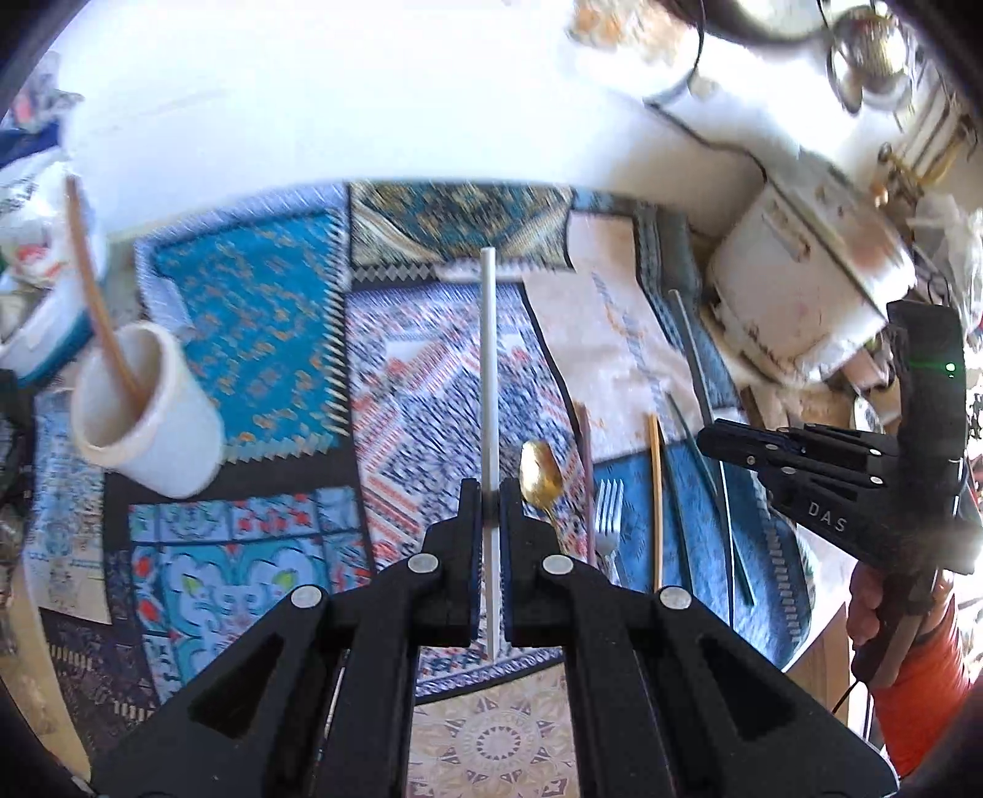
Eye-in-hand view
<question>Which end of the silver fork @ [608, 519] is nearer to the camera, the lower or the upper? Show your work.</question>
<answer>Ends: upper [610, 480]; lower [605, 559]
Axis, lower to upper (right, down, forward): [0.16, -0.84, 0.52]
Result: the lower end</answer>
